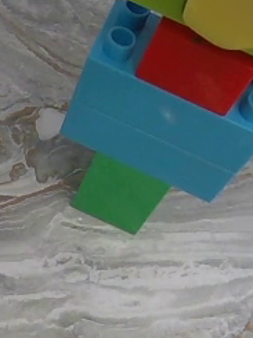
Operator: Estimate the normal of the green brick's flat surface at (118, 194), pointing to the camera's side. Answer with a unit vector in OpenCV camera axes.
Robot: x=-0.25, y=0.69, z=-0.68
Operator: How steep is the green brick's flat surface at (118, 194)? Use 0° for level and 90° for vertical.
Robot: 88°
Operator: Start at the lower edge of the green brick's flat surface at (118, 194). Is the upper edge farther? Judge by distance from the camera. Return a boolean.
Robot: False
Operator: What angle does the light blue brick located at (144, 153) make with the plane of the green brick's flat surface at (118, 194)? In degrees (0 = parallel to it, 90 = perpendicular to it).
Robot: 2°
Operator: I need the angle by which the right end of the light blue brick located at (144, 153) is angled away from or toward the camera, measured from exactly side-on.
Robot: Away by 3°
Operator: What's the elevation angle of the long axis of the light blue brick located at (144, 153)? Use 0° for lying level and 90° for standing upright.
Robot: 2°
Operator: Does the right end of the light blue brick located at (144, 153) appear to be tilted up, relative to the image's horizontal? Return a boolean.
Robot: False
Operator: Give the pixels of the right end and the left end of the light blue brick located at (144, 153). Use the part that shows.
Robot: (225, 190) and (65, 118)
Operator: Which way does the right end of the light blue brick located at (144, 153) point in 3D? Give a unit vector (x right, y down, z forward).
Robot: x=0.91, y=0.42, z=0.04
